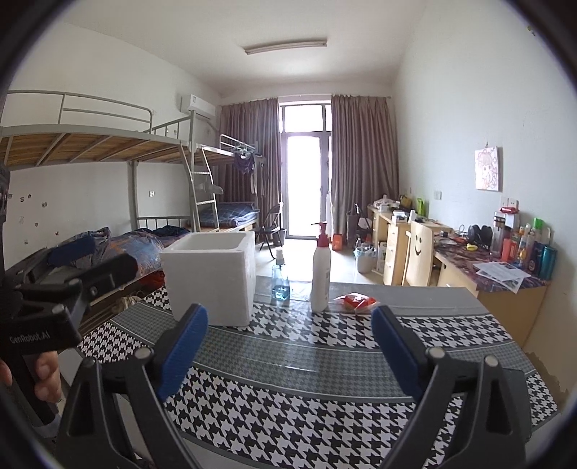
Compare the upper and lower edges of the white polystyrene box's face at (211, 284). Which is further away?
The lower edge
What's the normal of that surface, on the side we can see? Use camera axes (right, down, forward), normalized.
x=0.04, y=0.23, z=-0.97
